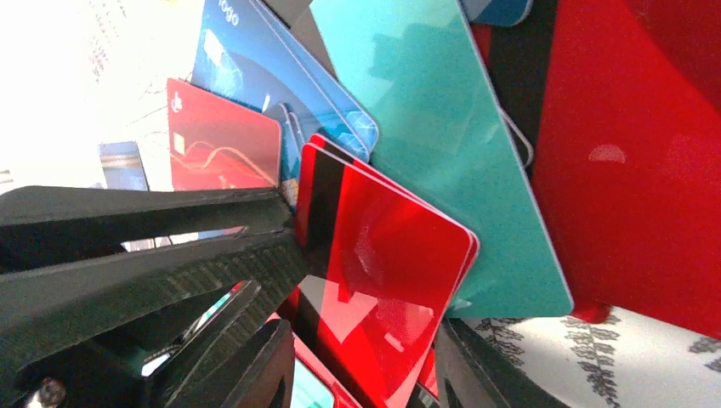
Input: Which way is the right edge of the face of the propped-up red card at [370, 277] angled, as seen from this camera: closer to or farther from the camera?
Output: closer to the camera
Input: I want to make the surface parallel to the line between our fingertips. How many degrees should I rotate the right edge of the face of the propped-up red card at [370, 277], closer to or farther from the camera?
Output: turn it farther from the camera by 39 deg
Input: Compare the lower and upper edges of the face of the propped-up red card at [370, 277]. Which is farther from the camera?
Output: the lower edge
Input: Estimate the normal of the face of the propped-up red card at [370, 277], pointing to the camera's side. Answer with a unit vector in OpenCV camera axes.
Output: (-0.65, 0.24, -0.72)
